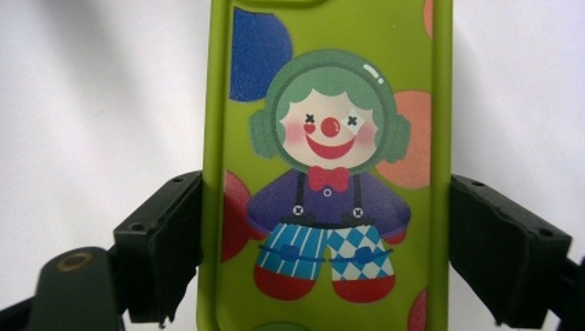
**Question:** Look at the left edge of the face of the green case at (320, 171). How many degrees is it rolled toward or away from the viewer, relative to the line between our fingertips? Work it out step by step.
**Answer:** Normal (right, down, forward): x=-0.03, y=-0.05, z=-1.00
Line between the fingertips: x=1.00, y=0.01, z=0.01
Result: 2 deg away from the viewer

